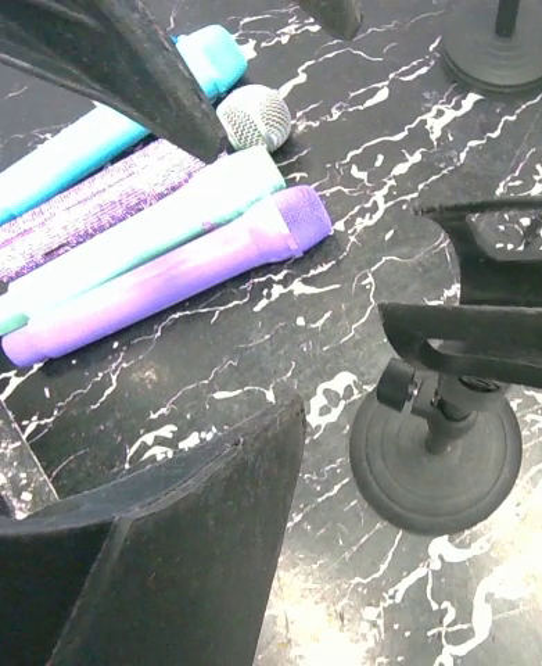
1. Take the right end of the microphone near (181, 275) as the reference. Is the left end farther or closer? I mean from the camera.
Farther.
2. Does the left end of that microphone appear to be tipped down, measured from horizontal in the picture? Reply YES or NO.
YES
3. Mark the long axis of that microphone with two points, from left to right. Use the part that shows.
(10, 359) and (323, 205)
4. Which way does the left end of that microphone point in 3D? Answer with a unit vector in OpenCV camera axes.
x=-0.87, y=0.46, z=0.19
